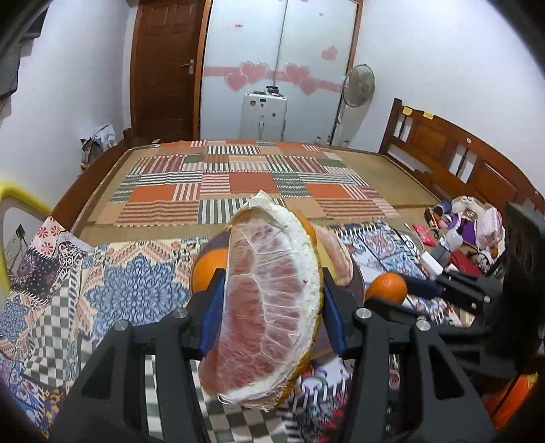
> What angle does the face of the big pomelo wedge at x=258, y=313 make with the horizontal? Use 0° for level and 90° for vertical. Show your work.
Normal (right, down, forward): (-0.37, -0.34, -0.86)
Up: (0.13, -0.77, -0.62)
Result: 41 degrees.
